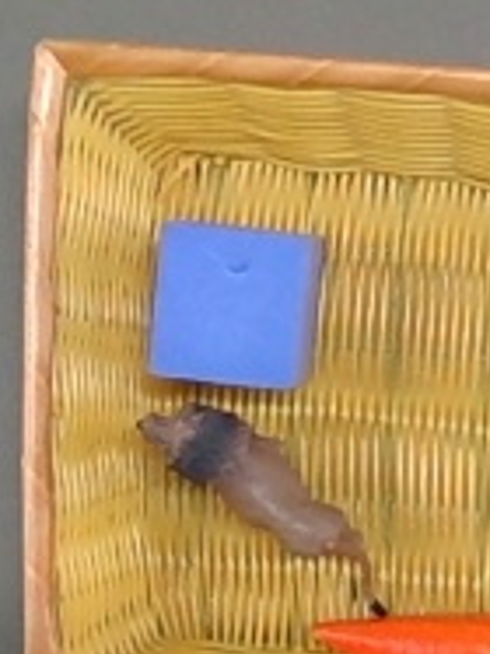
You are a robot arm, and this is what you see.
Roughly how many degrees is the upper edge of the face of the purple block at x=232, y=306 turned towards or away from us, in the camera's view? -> 0 degrees
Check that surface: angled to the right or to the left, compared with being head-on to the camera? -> left
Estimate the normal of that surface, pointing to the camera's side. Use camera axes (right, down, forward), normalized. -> (-0.19, 0.02, -0.98)
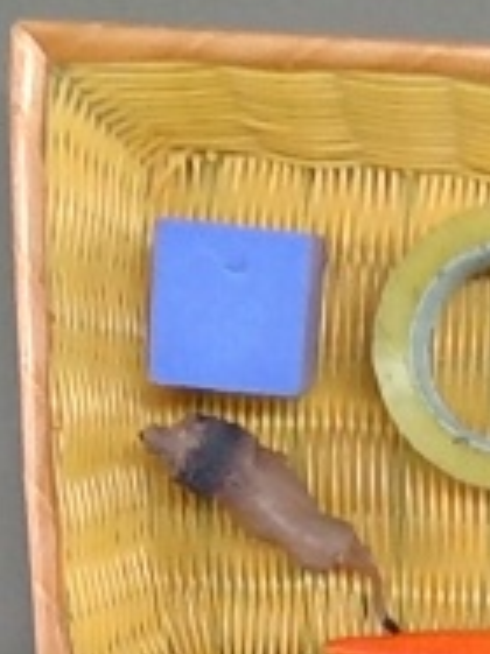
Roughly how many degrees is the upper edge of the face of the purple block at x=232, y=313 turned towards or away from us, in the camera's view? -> away by 1 degree
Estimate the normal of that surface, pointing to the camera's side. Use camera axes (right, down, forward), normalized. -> (-0.17, -0.01, -0.98)
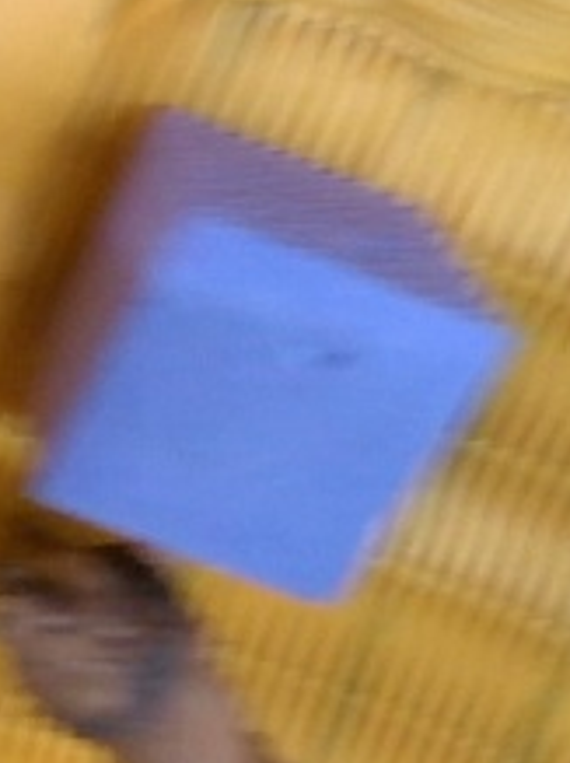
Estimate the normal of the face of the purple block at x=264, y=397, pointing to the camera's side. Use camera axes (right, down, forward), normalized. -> (0.15, 0.40, -0.90)
